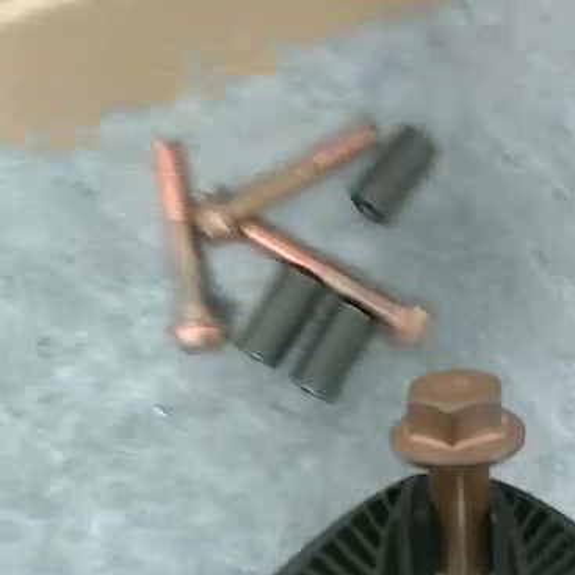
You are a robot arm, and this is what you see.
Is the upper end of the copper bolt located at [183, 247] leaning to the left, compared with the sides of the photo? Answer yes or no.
yes
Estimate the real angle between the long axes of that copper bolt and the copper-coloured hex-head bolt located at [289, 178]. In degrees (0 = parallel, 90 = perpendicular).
64 degrees
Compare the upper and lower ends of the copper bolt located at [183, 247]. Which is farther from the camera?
upper
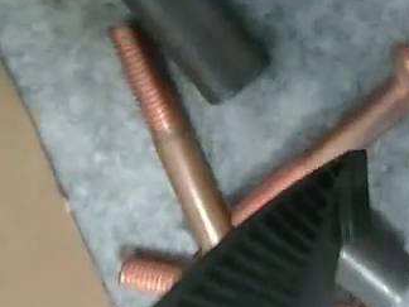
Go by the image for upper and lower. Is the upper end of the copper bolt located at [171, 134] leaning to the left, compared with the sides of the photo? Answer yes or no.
yes
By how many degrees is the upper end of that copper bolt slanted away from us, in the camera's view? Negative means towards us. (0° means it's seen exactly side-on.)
-15
